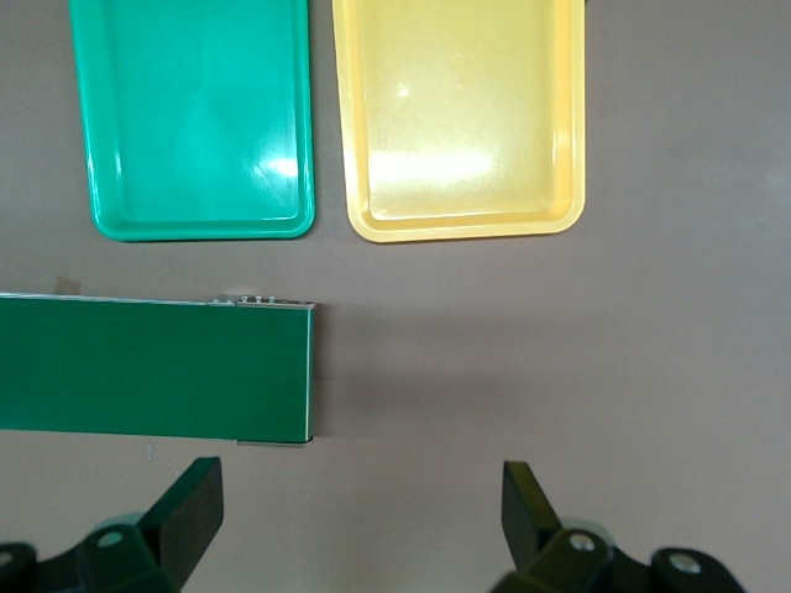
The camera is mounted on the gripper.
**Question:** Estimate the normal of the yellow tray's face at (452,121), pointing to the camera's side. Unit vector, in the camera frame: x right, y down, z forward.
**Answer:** (-0.01, 0.15, -0.99)

